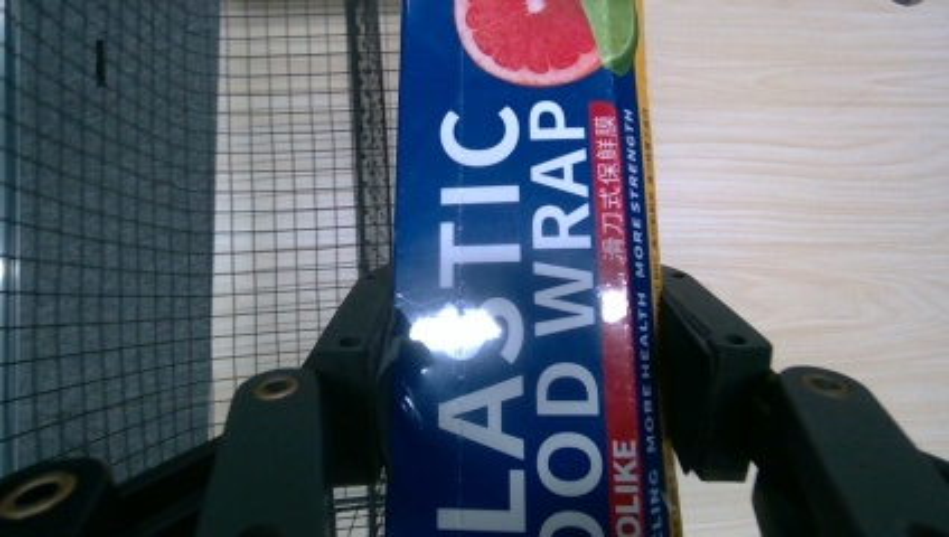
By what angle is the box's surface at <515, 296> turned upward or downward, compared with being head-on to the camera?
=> up by 8°
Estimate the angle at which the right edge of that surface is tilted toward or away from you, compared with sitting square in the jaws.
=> toward by 5°
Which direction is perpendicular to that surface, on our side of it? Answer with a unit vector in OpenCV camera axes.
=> [-0.09, -0.20, -0.98]
